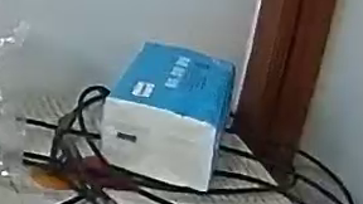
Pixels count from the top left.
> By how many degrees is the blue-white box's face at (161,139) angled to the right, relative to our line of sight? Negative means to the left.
-11
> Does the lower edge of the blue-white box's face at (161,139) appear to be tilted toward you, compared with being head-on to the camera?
no
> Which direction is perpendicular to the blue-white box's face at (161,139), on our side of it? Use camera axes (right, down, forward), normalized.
(-0.15, 0.31, -0.94)
